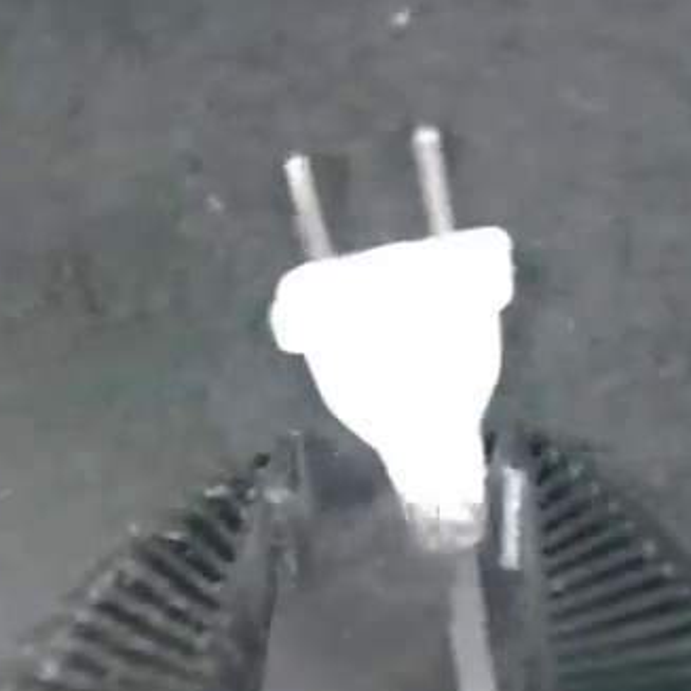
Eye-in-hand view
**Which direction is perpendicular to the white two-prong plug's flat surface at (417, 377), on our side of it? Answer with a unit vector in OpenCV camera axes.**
x=-0.17, y=0.35, z=-0.92

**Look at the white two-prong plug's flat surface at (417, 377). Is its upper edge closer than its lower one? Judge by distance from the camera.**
yes

